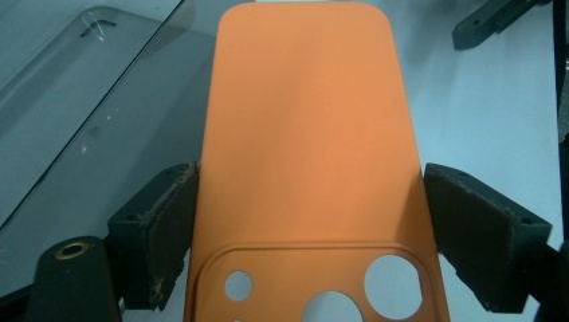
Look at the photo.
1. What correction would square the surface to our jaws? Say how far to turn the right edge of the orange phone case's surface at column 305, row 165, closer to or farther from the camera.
turn it 1 degree closer to the camera
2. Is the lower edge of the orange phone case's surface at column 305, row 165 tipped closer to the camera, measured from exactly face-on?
yes
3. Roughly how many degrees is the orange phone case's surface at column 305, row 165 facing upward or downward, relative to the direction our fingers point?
41 degrees upward
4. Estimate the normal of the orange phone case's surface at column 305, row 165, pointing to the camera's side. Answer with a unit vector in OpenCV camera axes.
(0.01, -0.41, -0.91)
